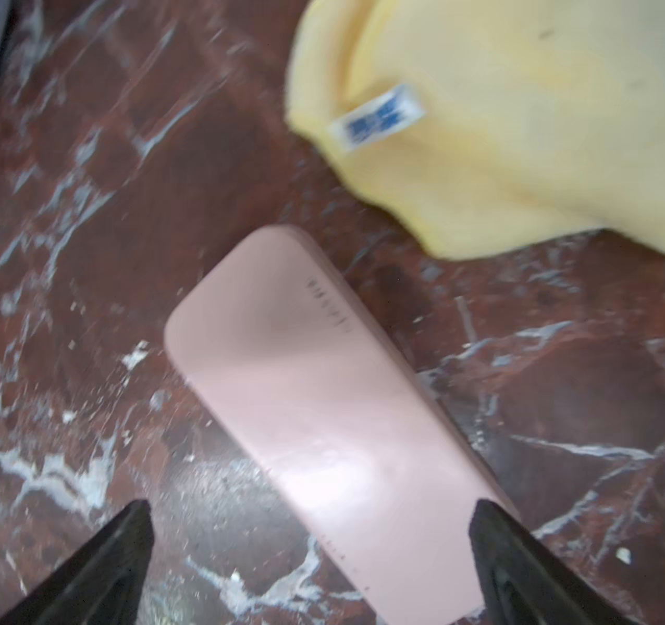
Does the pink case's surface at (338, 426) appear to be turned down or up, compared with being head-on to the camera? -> Down.
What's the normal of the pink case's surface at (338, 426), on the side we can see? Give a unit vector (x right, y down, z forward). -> x=-0.06, y=0.17, z=-0.98
